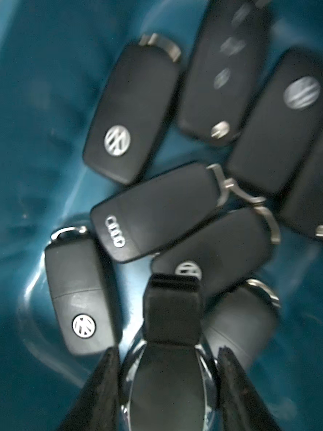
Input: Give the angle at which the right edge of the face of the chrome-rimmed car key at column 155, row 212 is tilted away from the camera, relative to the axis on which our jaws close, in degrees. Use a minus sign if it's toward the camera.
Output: -1
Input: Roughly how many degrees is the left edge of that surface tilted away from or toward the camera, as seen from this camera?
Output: 6 deg away from the camera
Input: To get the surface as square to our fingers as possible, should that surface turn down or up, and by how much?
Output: turn it 22 deg down
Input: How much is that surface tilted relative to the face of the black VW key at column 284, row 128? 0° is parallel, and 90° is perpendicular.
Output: 5 deg
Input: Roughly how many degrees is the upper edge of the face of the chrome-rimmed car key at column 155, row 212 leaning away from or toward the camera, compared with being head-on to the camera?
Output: 3 deg toward the camera
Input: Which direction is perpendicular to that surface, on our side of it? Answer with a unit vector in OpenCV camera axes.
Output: [-0.09, 0.06, -0.99]
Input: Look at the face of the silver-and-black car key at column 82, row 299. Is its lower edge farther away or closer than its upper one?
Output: farther away
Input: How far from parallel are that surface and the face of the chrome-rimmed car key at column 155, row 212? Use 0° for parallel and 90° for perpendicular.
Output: 2 deg
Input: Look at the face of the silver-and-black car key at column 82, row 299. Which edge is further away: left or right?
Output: the left edge
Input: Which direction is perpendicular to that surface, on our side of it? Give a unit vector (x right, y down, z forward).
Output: [-0.08, 0.09, -0.99]
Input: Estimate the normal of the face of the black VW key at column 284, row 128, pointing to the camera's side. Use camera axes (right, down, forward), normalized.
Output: [-0.13, 0.13, -0.98]
